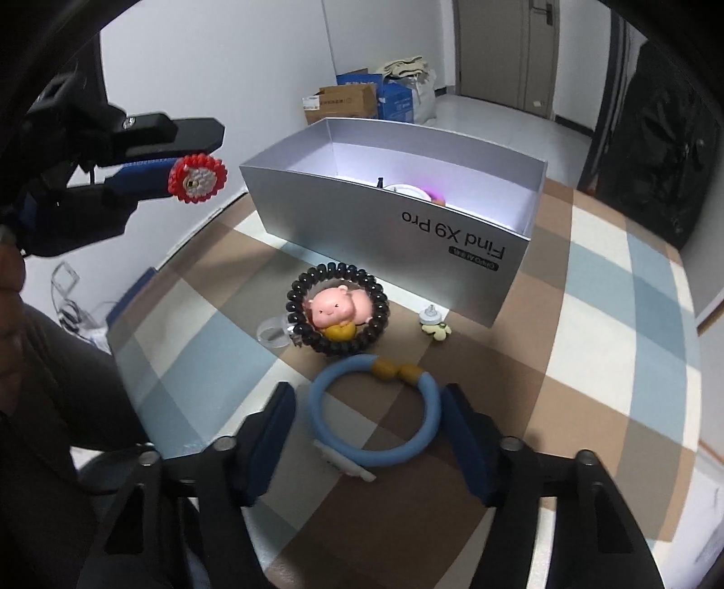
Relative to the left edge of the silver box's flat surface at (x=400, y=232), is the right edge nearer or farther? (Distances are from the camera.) nearer
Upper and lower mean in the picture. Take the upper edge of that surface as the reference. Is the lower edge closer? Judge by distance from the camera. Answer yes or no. no
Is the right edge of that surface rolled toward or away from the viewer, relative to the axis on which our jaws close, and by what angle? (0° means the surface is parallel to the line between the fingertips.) 33 deg toward the viewer
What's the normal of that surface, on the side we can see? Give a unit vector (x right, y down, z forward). x=-0.56, y=0.69, z=-0.47
